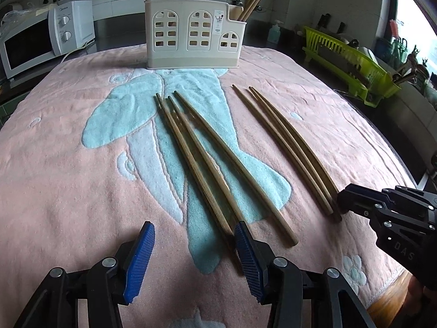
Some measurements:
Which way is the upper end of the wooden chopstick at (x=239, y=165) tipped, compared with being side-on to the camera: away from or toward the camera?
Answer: Away
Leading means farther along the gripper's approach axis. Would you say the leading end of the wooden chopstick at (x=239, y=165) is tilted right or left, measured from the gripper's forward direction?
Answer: Left
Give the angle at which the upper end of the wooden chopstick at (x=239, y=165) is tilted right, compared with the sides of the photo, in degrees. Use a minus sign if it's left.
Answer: -38
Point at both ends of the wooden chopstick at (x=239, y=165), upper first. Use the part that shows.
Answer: (x=174, y=90) and (x=296, y=244)
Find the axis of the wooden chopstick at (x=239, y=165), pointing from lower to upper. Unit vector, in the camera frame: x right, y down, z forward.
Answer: (-0.51, -0.69, 0.51)
